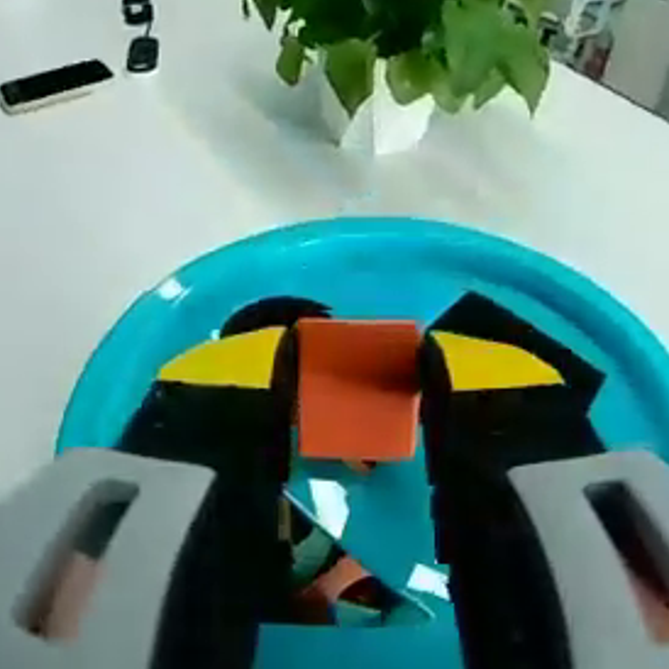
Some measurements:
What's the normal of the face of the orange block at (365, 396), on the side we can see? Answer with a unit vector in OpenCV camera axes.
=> x=0.10, y=0.05, z=-0.99
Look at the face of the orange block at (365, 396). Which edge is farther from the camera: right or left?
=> the right edge
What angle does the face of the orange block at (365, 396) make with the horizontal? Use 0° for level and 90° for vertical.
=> 38°
